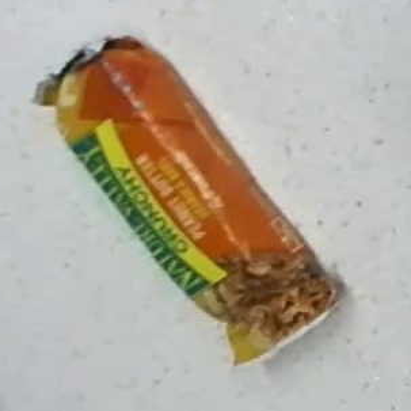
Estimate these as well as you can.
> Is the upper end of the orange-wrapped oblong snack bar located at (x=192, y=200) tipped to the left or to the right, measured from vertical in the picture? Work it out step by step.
Ends: upper (x=82, y=51); lower (x=291, y=336)
Result: left
